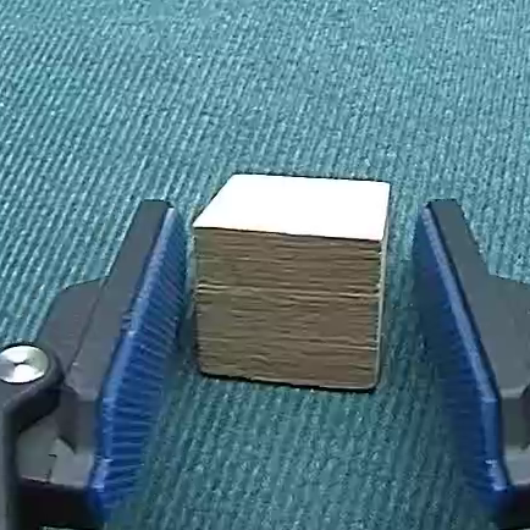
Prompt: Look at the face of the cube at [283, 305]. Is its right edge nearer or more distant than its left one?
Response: nearer

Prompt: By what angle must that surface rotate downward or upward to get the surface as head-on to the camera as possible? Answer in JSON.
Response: {"turn": "up", "degrees": 31}

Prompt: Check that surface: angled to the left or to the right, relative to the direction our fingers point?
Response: left

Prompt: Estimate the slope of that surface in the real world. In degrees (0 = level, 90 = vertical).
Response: 47 degrees

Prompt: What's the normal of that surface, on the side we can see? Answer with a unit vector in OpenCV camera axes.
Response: (-0.21, 0.45, -0.87)

